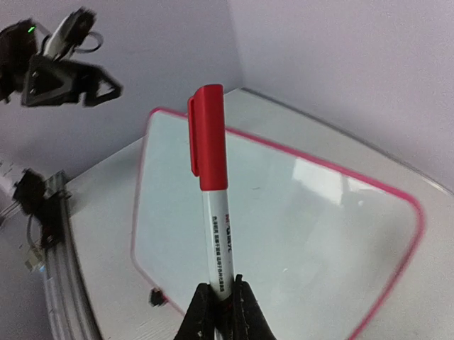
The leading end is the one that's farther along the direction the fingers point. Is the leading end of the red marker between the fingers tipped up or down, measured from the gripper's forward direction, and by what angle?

up by 60 degrees

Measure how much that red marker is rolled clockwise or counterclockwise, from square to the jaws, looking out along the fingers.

counterclockwise by 7 degrees

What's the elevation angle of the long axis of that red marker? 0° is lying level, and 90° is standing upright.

44 degrees

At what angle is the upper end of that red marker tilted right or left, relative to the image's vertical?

left by 6 degrees

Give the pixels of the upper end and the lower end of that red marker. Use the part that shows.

(202,85) and (226,300)

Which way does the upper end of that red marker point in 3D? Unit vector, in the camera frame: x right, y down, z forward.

x=-0.11, y=-0.99, z=0.06

